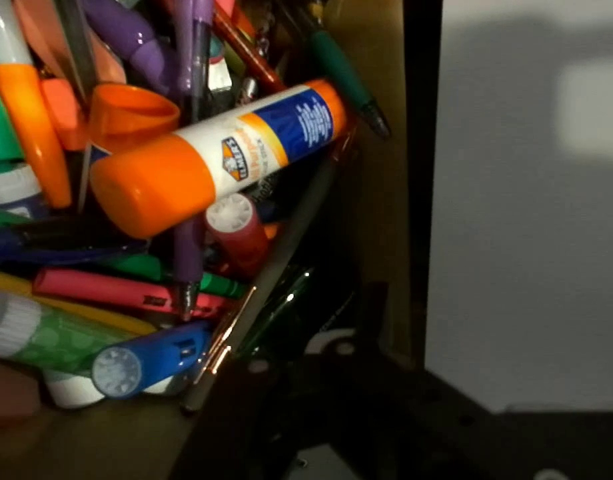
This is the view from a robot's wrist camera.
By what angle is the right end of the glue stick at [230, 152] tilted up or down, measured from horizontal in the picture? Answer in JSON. {"direction": "up", "degrees": 26}
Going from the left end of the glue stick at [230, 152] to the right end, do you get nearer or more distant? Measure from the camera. More distant
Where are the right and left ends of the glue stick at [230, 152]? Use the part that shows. [341, 98] and [105, 212]
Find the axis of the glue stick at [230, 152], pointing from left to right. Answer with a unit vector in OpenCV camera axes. x=0.70, y=-0.51, z=0.50
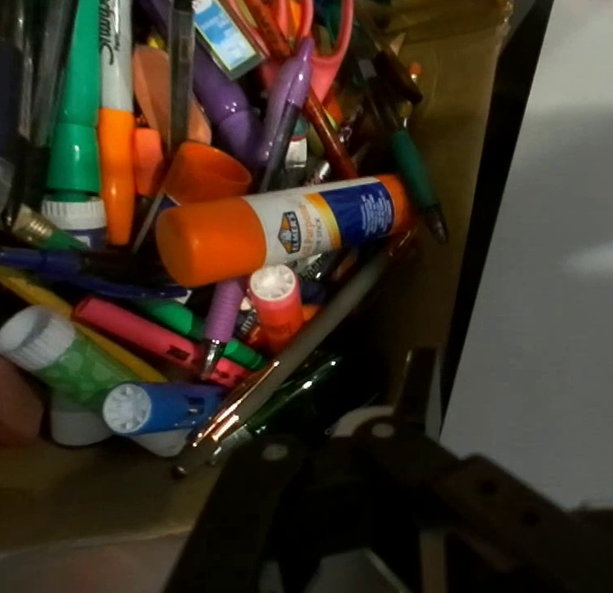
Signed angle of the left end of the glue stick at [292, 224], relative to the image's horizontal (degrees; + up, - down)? -12
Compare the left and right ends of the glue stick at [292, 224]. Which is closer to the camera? Left
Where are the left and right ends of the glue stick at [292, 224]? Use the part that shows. [159, 252] and [410, 200]
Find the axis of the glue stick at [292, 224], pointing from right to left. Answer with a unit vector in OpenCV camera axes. x=-0.83, y=0.27, z=-0.49
